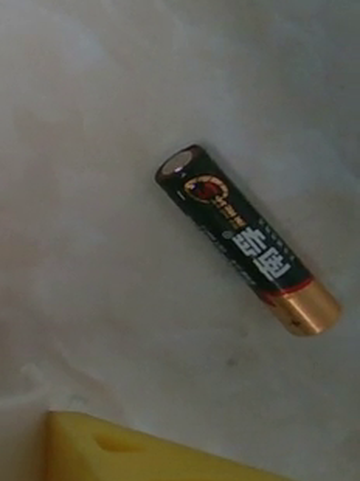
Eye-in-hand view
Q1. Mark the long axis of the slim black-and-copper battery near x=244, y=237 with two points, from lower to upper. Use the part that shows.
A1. x=324, y=330 and x=173, y=155

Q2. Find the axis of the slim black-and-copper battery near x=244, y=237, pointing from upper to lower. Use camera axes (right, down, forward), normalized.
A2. (0.56, 0.71, 0.43)

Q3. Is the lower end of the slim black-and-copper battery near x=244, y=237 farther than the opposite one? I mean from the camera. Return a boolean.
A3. true

